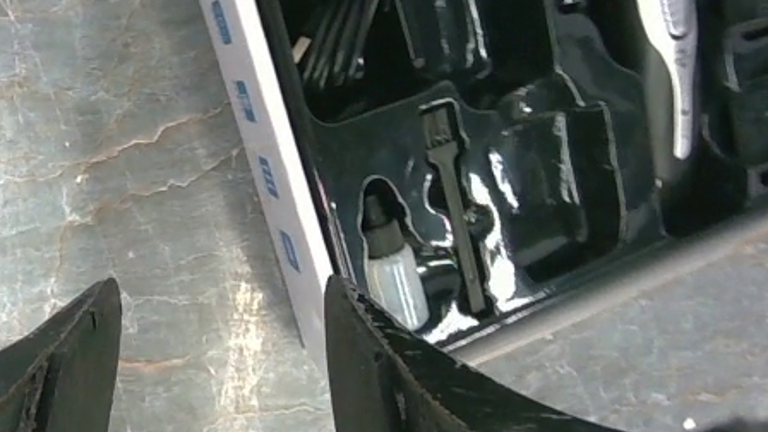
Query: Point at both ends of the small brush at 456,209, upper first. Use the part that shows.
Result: 434,106 and 479,313
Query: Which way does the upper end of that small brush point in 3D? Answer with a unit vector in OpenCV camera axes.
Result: x=-0.22, y=-0.93, z=-0.29
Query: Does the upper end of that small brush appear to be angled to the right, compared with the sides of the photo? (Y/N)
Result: N
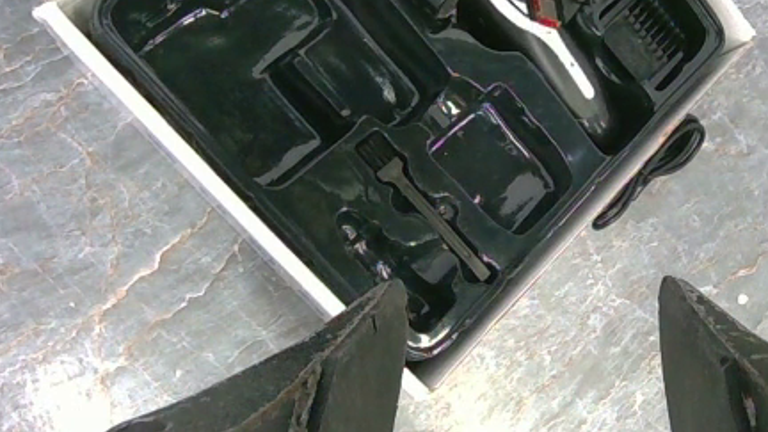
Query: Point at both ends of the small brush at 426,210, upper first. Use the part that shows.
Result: 364,139 and 488,279
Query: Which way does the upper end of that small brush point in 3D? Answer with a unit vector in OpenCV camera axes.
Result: x=-0.66, y=-0.75, z=-0.04
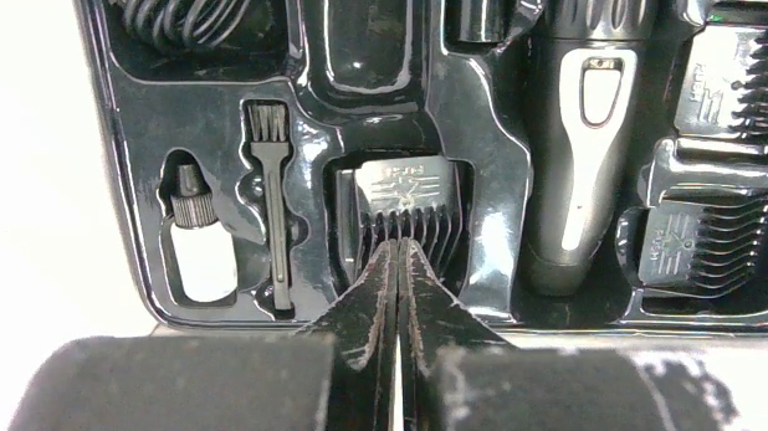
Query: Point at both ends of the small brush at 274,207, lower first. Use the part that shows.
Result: 284,311 and 266,103
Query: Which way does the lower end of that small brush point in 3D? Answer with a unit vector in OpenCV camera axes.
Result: x=0.00, y=0.92, z=0.39
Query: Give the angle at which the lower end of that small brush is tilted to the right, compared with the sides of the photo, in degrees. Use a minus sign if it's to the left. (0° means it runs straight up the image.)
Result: 5
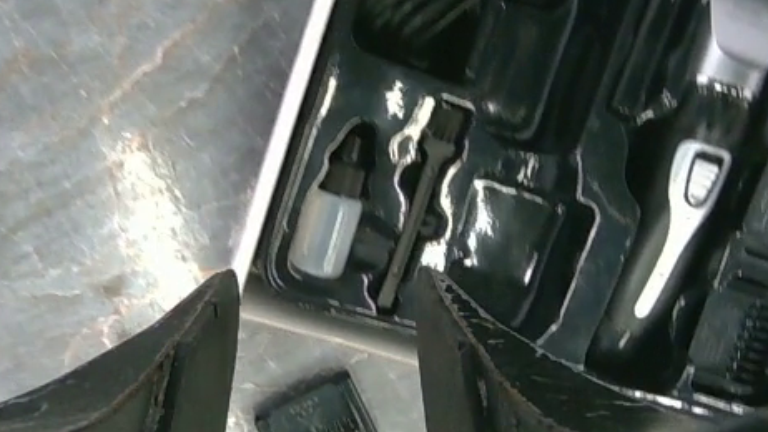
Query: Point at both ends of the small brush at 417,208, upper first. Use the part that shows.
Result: 451,105 and 383,311
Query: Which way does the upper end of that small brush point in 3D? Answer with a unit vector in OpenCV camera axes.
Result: x=0.31, y=-0.95, z=-0.09
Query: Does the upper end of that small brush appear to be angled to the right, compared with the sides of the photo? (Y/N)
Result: Y
